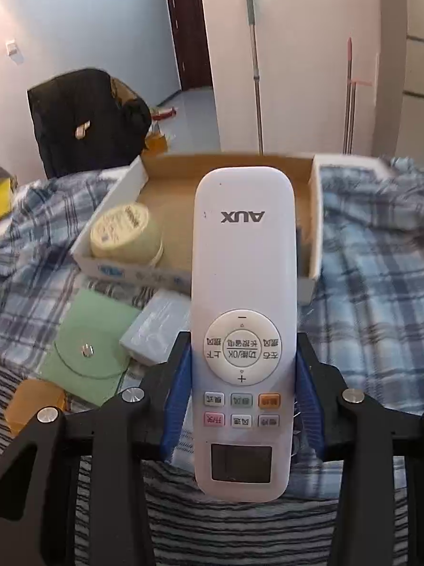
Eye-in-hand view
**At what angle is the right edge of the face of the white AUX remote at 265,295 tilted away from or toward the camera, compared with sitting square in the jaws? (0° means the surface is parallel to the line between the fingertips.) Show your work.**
Normal (right, down, forward): [-0.18, -0.08, -0.98]
Line between the fingertips: [1.00, 0.01, -0.09]
Result: 5° toward

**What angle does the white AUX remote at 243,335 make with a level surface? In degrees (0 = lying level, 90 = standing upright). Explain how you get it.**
Ends: upper 244,166; lower 241,501
Axis, lower to upper (right, down, forward): [0.02, -1.00, 0.08]
Up: [-0.15, -0.64, -0.75]
Result: 35°

